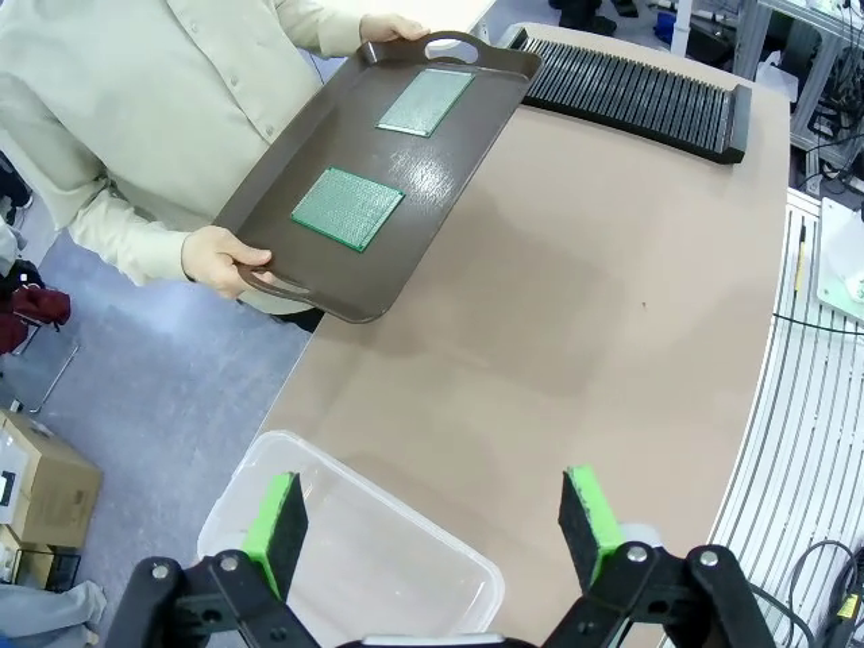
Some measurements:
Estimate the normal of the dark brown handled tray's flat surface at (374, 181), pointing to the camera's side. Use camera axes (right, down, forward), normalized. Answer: [-0.31, -0.41, -0.86]
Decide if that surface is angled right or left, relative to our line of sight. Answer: Left.
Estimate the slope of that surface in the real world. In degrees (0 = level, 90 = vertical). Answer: 7°.
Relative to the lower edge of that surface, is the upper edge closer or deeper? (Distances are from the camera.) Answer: Deeper.
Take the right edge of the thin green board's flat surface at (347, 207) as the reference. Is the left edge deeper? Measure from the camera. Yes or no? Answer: Yes.
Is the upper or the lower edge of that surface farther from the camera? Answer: Upper.
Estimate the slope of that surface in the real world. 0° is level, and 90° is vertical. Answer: 7°.
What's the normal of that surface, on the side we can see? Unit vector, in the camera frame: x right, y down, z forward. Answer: [-0.30, -0.41, -0.86]
